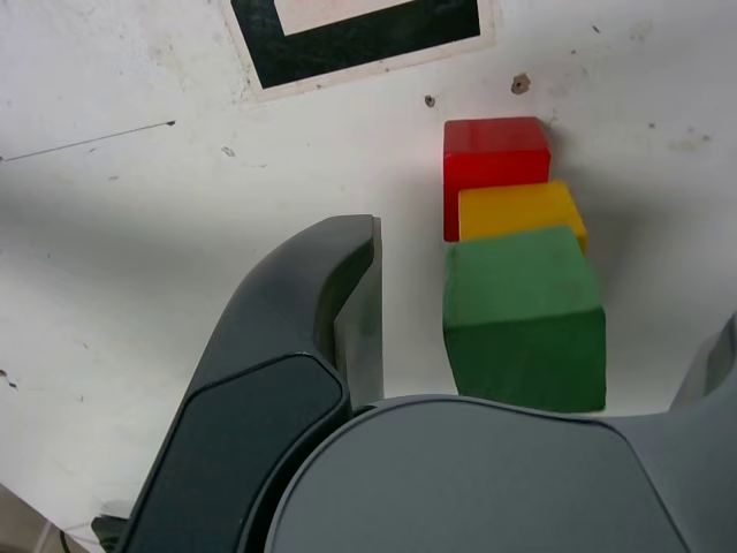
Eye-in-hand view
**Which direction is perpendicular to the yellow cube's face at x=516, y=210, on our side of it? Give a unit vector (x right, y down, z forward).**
x=-0.17, y=-0.77, z=-0.62

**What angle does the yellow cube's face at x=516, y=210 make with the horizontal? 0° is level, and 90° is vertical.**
87°

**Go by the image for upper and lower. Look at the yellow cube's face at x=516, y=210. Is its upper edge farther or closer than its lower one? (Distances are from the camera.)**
Farther

